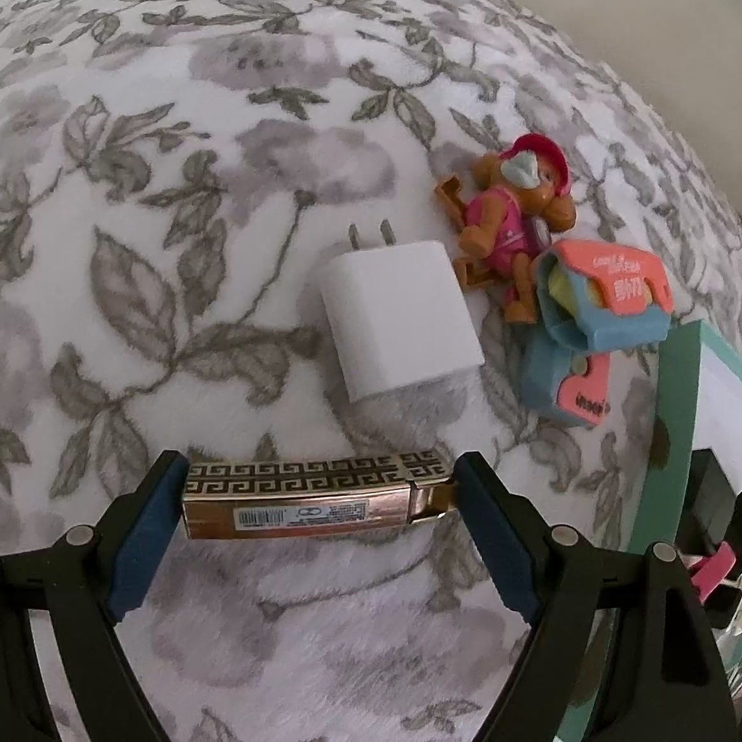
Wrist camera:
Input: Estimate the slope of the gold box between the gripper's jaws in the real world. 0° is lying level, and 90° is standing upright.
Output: 0°.
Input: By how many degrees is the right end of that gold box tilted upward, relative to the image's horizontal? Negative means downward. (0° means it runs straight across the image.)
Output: 5
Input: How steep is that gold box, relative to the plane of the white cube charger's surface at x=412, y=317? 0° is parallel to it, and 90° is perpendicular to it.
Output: 0°.
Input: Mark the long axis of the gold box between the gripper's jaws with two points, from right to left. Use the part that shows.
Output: x=454, y=480 and x=182, y=504
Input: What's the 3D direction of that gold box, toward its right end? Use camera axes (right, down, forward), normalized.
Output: (0.96, -0.05, 0.27)
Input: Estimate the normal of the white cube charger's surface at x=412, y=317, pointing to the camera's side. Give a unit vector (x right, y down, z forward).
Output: (0.25, -0.17, -0.95)
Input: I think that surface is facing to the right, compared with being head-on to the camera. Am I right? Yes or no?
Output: Yes.
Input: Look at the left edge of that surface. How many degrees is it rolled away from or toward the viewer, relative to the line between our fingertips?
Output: Toward the viewer by 6°.
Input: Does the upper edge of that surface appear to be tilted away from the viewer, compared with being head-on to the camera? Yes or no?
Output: Yes.
